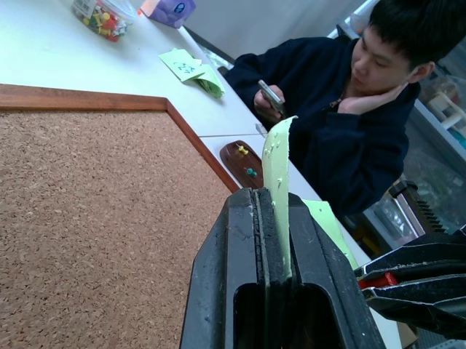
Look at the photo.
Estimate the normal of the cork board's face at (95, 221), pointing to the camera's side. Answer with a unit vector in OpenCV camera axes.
[0.70, -0.61, -0.38]

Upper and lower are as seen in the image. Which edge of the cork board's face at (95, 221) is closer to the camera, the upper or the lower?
lower

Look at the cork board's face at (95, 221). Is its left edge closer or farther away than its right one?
closer

